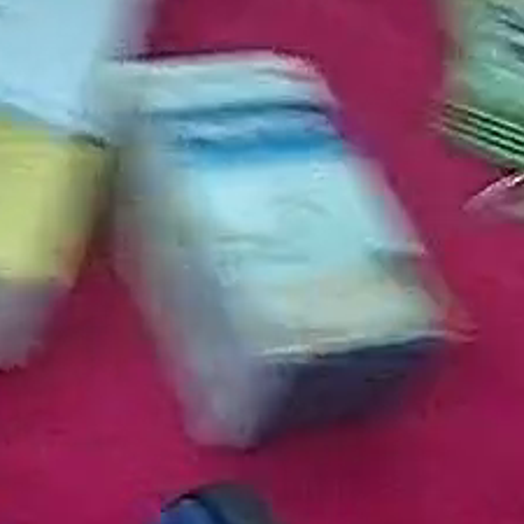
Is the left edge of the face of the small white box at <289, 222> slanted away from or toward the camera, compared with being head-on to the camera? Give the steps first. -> Normal (right, down, forward): (0.34, -0.65, -0.68)
Result: toward
